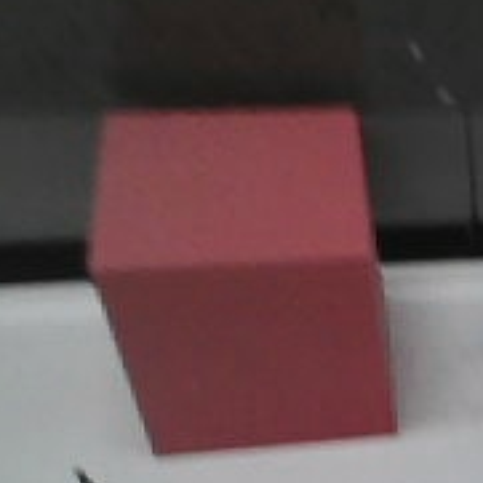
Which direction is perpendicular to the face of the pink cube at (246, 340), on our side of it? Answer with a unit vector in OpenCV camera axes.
(-0.05, 0.61, -0.79)
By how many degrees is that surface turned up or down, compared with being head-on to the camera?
41 degrees down
